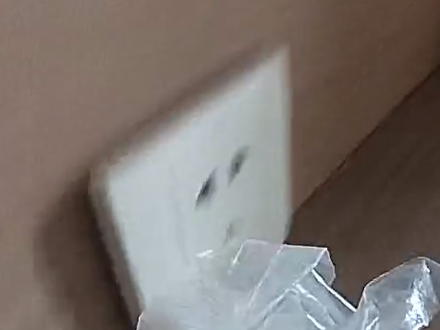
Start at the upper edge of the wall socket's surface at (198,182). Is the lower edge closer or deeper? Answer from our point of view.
deeper
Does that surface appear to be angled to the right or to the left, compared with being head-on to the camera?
right
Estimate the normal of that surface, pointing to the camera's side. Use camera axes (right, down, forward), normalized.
[0.81, 0.20, -0.56]
